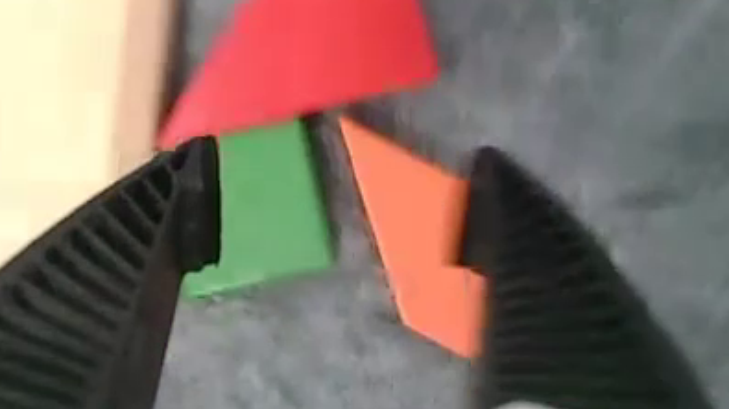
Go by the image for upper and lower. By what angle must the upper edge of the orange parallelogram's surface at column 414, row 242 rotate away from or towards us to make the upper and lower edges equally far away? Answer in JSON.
{"turn": "away", "degrees": 3}

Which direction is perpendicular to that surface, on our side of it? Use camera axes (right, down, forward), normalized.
[-0.03, 0.00, -1.00]

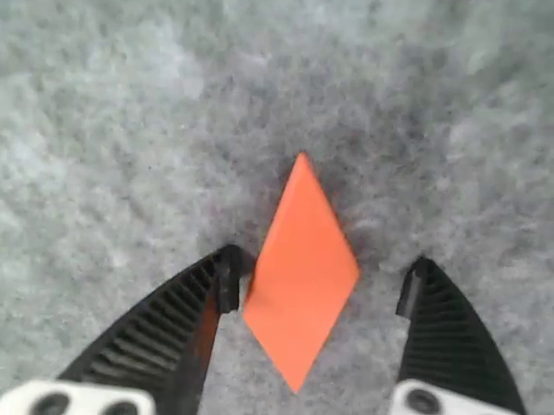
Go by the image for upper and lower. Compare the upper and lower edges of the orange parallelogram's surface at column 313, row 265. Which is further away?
lower

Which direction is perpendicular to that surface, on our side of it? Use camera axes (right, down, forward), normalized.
[0.03, 0.31, -0.95]

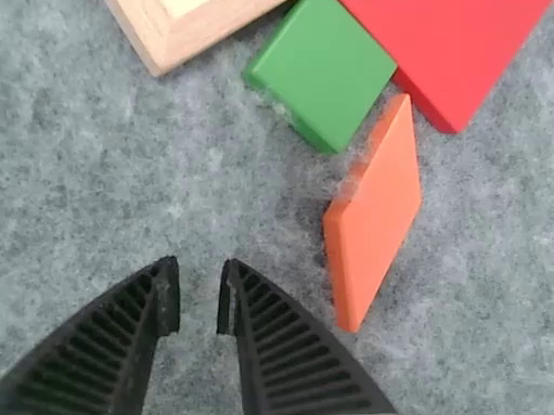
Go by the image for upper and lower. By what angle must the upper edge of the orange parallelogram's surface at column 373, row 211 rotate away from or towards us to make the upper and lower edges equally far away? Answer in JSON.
{"turn": "away", "degrees": 2}

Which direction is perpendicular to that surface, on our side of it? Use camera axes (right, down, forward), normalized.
[0.53, 0.02, -0.85]

